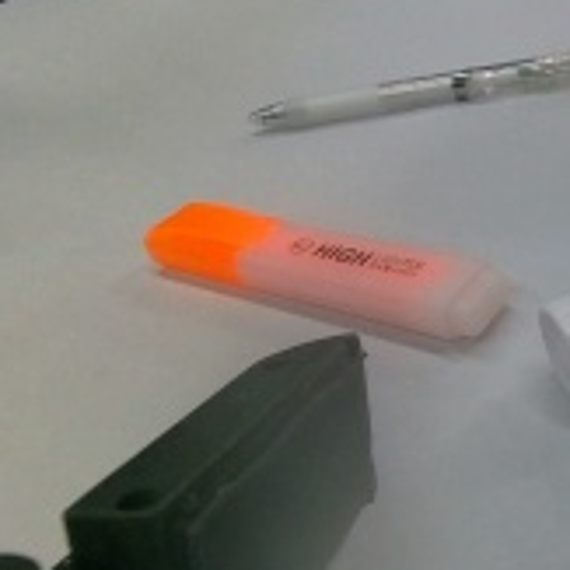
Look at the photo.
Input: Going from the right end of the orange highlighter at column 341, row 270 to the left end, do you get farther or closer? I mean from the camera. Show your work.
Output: Ends: left column 149, row 225; right column 505, row 308
Axis, right to left (right, down, forward): x=-0.69, y=-0.18, z=0.70
Result: farther
